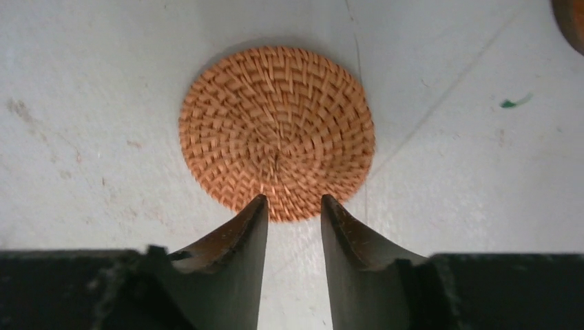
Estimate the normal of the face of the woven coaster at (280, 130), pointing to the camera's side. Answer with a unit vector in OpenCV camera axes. [-0.04, 0.57, -0.82]
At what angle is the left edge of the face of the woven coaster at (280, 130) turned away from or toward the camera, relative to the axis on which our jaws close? 2° away
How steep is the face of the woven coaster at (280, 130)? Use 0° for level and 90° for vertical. 0°
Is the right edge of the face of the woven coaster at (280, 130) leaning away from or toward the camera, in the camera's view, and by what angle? 5° toward
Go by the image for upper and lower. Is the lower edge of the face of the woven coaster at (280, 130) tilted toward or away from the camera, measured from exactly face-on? Away
